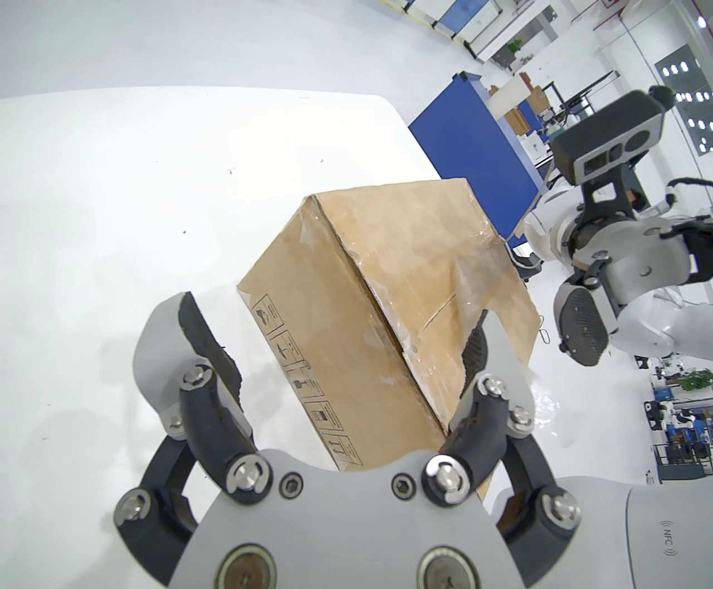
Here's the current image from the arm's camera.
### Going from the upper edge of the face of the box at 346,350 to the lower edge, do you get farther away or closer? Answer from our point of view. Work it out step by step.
Normal (right, down, forward): (-0.58, 0.32, -0.75)
Result: farther away

